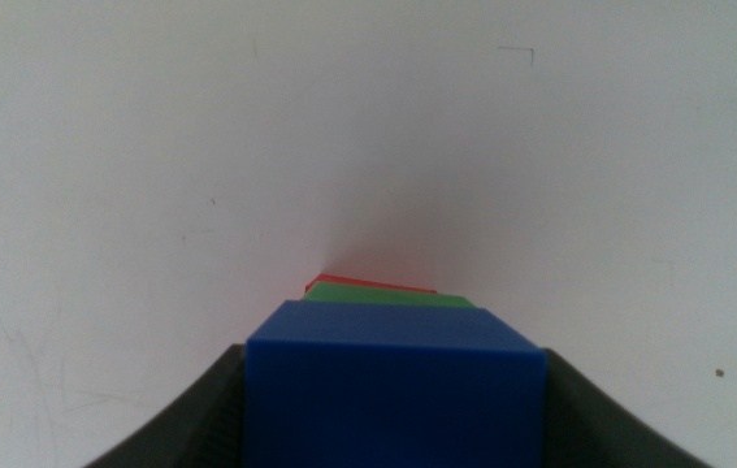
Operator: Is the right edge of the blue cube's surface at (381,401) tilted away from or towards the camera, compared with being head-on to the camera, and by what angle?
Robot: away by 4°
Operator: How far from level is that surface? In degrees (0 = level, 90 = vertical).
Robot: 9°
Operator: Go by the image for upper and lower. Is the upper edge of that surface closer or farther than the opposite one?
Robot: closer
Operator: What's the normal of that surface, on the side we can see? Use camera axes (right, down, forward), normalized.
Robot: x=0.04, y=0.13, z=-0.99
